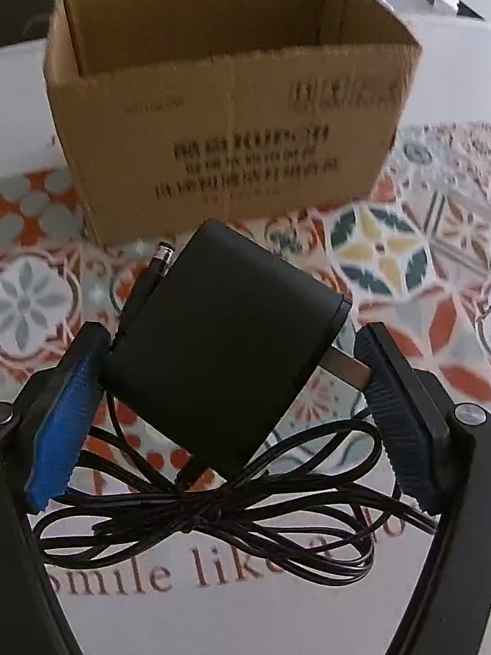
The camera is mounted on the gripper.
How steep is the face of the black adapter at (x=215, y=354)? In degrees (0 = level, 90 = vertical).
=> 26°
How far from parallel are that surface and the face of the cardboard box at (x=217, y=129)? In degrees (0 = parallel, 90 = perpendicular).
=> 70°
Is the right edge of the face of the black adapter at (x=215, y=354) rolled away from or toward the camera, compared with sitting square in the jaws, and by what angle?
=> 6° toward
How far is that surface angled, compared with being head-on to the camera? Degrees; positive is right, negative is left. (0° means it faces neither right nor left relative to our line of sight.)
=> -7
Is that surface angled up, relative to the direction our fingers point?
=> Yes
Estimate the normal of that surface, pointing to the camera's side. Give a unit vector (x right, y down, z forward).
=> (-0.06, 0.00, -1.00)
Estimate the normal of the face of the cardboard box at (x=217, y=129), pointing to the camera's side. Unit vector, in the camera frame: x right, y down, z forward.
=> (0.26, 0.89, -0.37)
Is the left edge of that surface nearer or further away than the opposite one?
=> Nearer
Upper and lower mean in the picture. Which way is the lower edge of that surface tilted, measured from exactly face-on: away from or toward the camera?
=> Away
